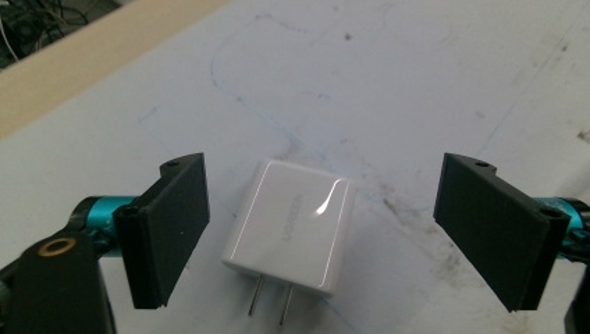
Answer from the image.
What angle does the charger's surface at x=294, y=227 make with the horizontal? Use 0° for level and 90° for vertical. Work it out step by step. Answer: Normal (right, down, forward): [-0.02, -0.47, -0.88]
Up: [-0.01, -0.47, -0.88]
Result: 1 deg
